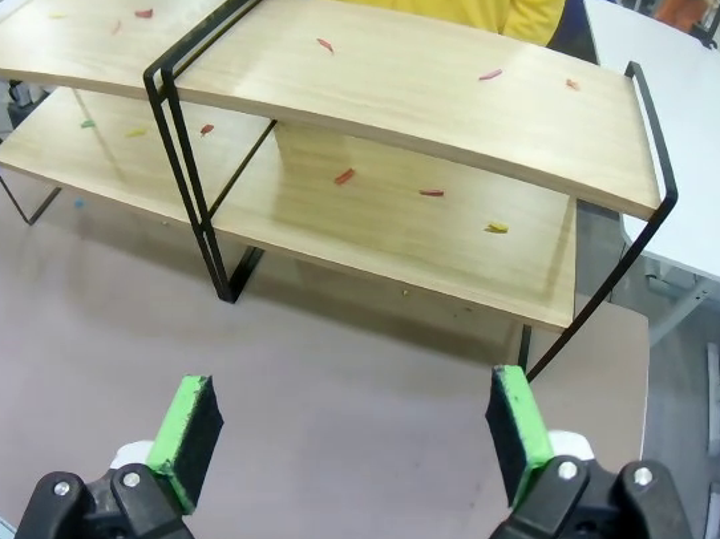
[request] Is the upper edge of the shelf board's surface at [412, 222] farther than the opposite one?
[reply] Yes
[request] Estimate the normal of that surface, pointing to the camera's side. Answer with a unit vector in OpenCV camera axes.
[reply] (0.05, -0.57, -0.82)
